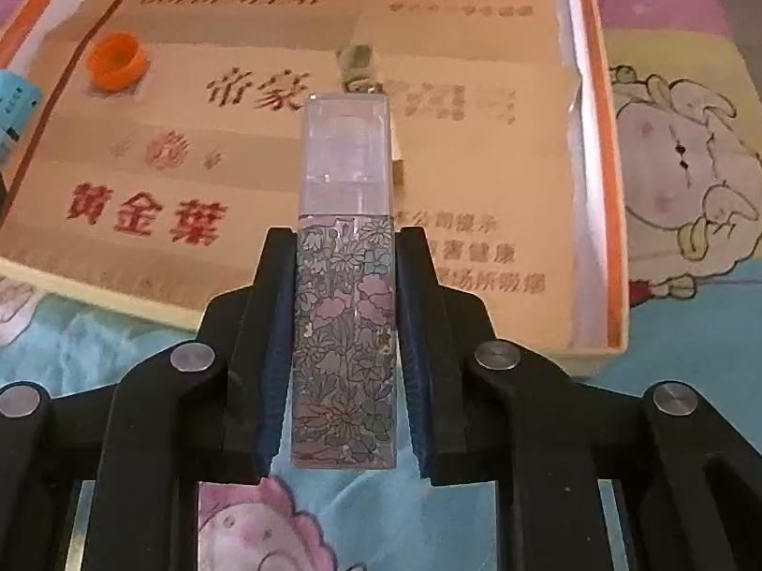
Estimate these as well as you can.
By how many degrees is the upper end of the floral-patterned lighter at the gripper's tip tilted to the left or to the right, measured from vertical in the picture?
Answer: 0°
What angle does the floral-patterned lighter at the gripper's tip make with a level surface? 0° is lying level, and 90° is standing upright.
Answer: 9°
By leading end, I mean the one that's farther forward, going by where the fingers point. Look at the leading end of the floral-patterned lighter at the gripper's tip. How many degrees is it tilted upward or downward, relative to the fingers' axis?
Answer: 43° up
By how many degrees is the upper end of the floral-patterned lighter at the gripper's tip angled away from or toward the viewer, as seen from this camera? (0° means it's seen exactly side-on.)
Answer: 15° away
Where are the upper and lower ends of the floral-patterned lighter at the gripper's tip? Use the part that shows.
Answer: [346, 92] and [346, 472]
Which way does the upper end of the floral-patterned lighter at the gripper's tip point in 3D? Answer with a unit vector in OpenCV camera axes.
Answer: [-0.02, -0.98, 0.22]
